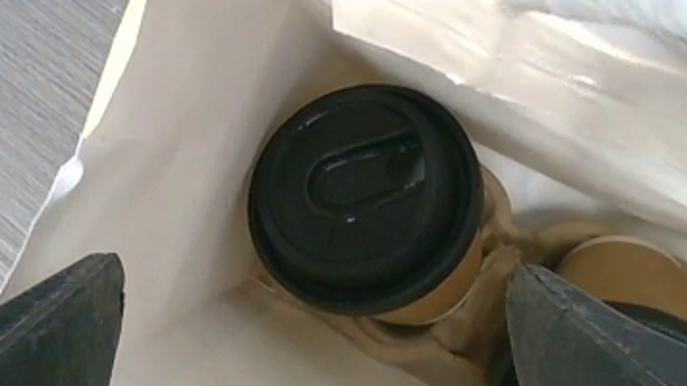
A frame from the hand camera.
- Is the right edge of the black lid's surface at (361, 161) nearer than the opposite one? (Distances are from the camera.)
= yes
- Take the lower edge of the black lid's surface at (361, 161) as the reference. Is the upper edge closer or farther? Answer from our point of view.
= farther
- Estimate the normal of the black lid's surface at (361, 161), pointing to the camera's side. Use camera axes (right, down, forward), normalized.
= (-0.18, -0.19, -0.96)
